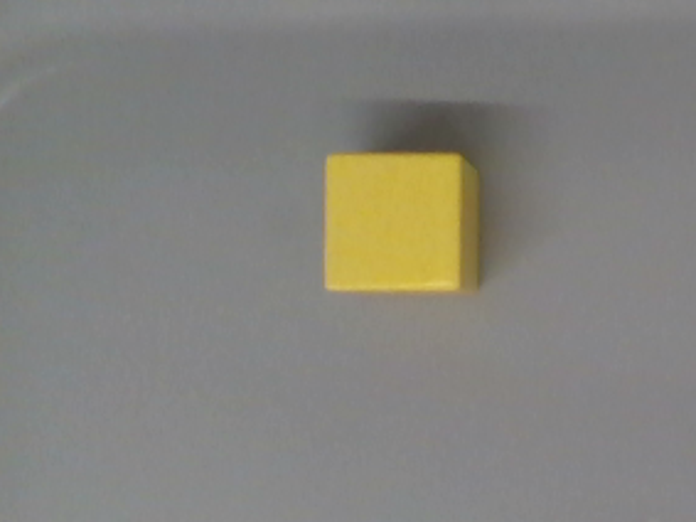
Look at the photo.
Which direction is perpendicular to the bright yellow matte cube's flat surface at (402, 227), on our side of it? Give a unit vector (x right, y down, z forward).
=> (-0.20, -0.10, -0.97)
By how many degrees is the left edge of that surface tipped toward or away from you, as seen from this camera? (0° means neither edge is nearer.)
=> 10 degrees away.
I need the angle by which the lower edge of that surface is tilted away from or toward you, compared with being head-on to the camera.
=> 7 degrees toward.
